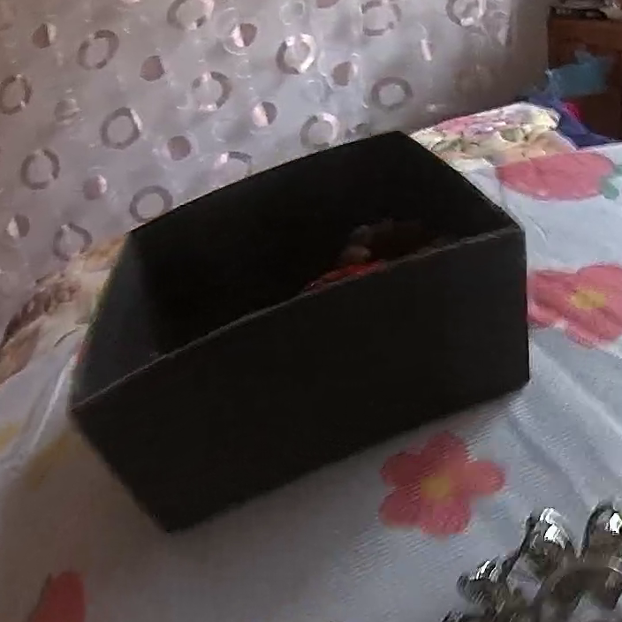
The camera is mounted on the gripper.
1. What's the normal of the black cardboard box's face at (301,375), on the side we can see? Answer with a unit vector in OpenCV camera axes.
x=0.16, y=0.49, z=-0.86
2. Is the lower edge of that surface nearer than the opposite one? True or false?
False.
